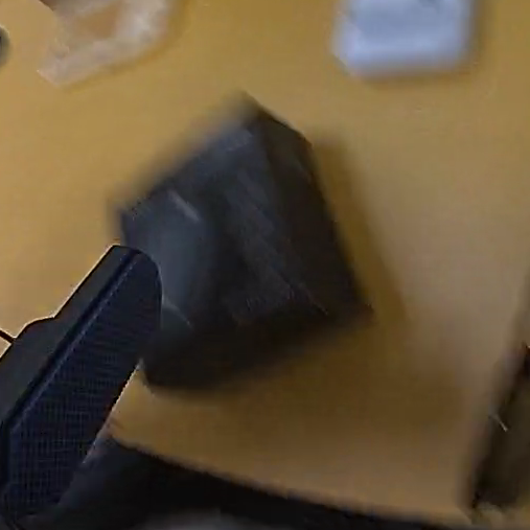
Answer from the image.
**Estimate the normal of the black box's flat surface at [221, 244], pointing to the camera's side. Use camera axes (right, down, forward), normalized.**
x=-0.58, y=-0.20, z=-0.79

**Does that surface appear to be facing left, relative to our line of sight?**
Yes

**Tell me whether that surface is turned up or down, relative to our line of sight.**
Up

